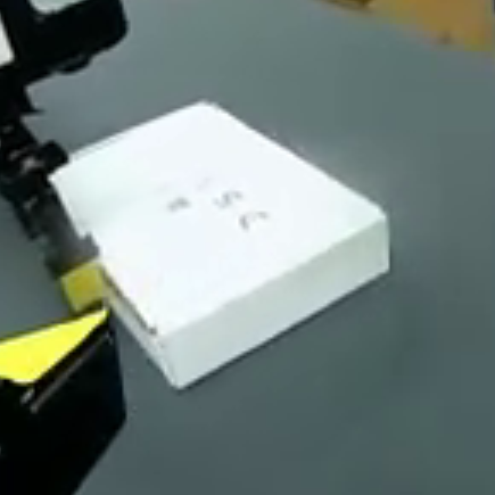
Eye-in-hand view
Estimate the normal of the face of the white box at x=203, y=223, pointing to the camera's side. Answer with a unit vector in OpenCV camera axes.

[-0.17, -0.78, -0.60]

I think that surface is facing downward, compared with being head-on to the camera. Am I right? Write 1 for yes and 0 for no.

0

